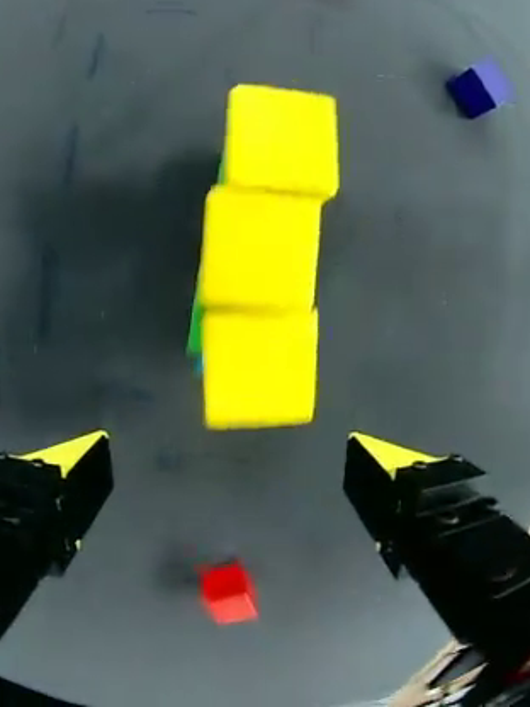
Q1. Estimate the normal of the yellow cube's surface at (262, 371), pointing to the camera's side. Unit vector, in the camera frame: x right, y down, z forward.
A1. [0.15, 0.19, -0.97]

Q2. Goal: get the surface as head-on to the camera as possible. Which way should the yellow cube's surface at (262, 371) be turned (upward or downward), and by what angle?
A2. Turn it up by 14°

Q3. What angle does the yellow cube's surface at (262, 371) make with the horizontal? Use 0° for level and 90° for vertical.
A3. 2°

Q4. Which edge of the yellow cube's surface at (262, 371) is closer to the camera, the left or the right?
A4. Left

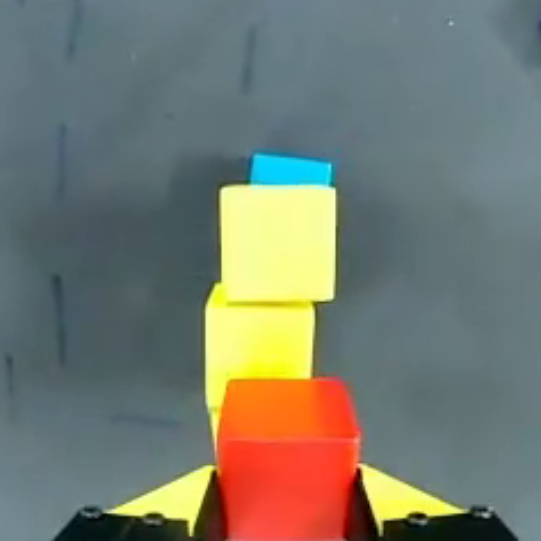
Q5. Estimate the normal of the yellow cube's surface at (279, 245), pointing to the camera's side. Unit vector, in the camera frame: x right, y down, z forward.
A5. [0.01, 0.20, -0.98]

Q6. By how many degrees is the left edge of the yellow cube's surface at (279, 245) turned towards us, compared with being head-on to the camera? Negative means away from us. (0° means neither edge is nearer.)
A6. 2

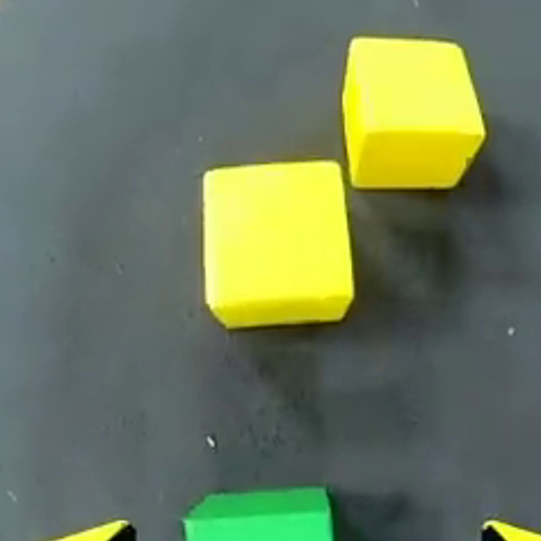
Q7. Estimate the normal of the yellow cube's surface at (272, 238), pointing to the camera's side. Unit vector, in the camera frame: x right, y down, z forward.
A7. [-0.07, -0.26, -0.96]

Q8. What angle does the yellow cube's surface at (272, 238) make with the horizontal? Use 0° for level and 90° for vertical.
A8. 1°

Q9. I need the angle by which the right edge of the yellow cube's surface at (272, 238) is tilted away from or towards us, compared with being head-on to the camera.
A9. Towards by 4°

